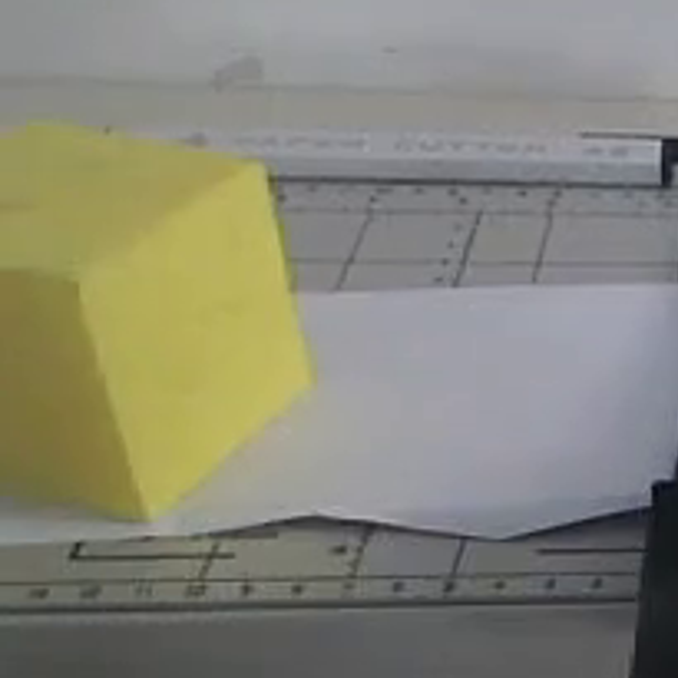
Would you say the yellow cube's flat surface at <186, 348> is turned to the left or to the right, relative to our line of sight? Right
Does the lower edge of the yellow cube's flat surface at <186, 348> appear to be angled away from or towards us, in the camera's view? Away
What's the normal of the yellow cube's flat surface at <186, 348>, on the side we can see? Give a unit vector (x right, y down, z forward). [0.83, 0.14, -0.54]
